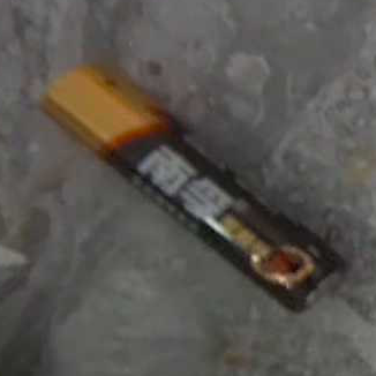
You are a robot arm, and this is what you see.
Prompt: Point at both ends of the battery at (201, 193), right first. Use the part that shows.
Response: (319, 293) and (62, 76)

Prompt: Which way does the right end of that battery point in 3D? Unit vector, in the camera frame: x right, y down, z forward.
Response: (0.65, 0.68, -0.34)

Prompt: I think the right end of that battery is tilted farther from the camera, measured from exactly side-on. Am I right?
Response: no

